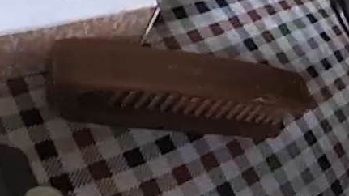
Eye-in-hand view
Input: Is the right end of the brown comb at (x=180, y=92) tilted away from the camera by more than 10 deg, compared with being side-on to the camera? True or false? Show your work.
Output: Ends: right (x=311, y=110); left (x=47, y=71)
Axis, left to right (right, down, forward): [0.89, 0.15, 0.43]
Result: true
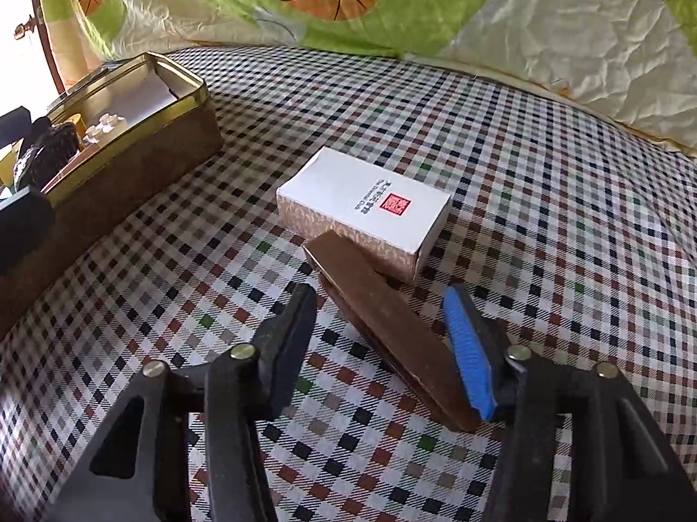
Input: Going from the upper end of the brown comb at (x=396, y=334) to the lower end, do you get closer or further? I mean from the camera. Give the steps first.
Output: Ends: lower (x=477, y=428); upper (x=319, y=234)
Axis, upper to lower (right, down, forward): [0.54, 0.69, -0.48]
Result: closer
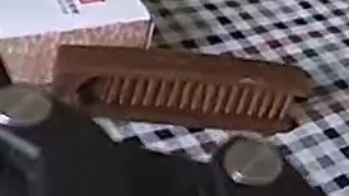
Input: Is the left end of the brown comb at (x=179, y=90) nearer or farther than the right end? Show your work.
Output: Ends: left (x=49, y=69); right (x=309, y=104)
Axis, right to left (right, down, forward): [-0.95, -0.17, -0.25]
Result: nearer
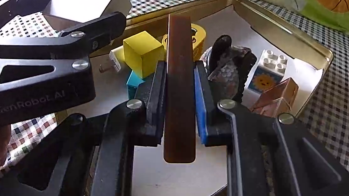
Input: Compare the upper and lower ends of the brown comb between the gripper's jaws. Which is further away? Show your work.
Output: Ends: upper (x=178, y=14); lower (x=180, y=163)
Axis, lower to upper (right, down, forward): [0.00, -0.95, 0.30]
Result: the upper end
